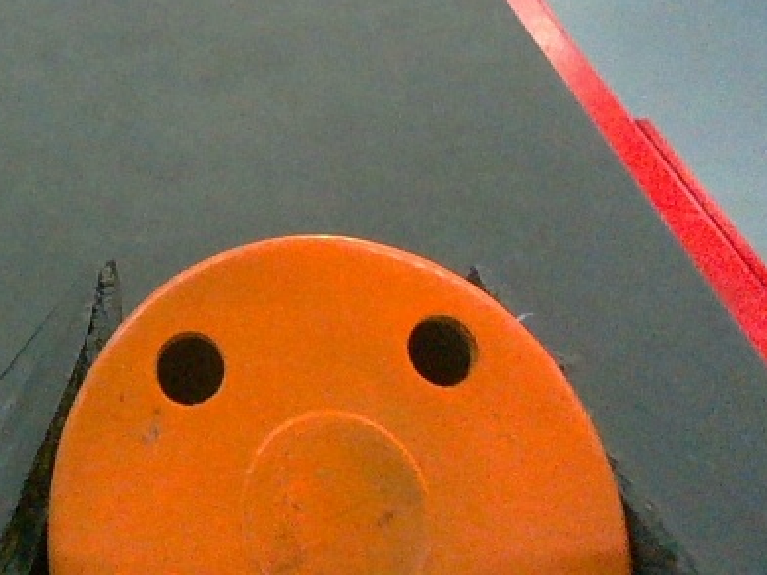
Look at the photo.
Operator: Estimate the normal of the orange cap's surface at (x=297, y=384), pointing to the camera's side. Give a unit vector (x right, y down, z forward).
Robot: x=0.19, y=-0.10, z=-0.98
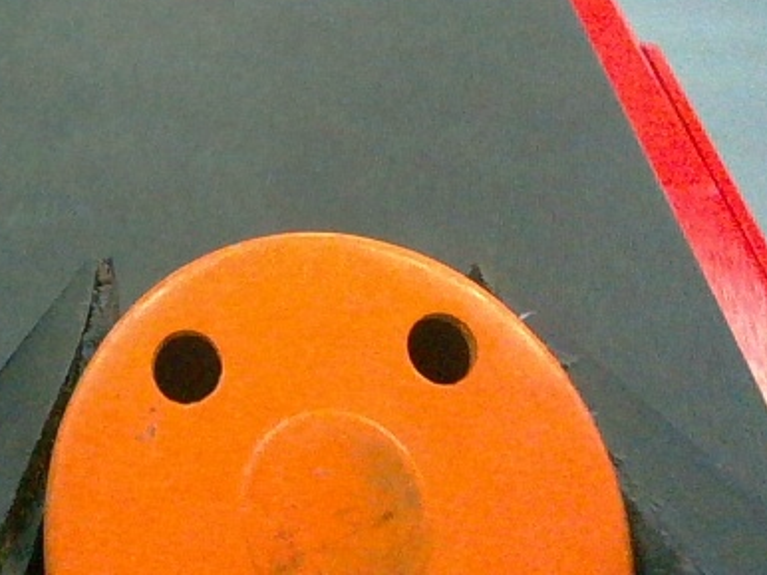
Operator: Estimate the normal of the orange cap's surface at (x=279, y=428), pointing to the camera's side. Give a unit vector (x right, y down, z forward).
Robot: x=0.16, y=-0.21, z=-0.96
